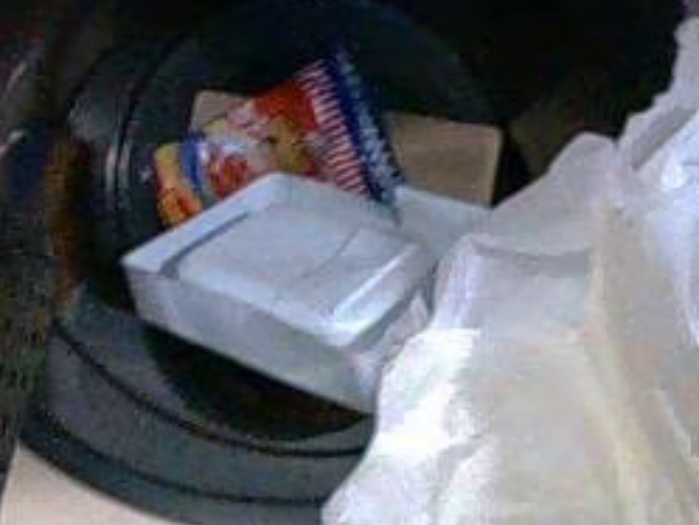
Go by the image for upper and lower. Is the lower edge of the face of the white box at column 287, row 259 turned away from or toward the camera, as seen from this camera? toward the camera
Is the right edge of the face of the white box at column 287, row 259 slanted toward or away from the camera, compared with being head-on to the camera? toward the camera
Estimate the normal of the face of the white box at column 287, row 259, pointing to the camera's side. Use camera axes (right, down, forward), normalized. x=-0.18, y=-0.85, z=-0.49
